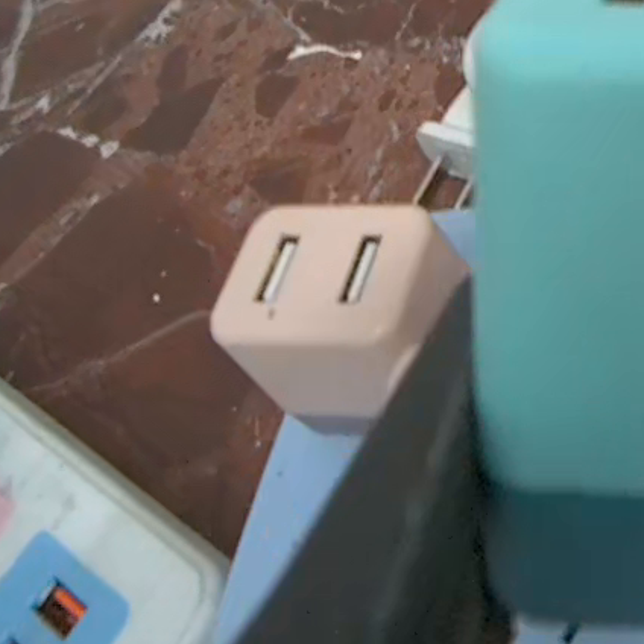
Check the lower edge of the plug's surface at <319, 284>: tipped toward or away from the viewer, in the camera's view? toward
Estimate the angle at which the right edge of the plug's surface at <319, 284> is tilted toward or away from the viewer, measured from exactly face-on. 31 deg toward
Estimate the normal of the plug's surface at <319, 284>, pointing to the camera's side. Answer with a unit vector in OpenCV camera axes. [-0.46, -0.42, -0.78]
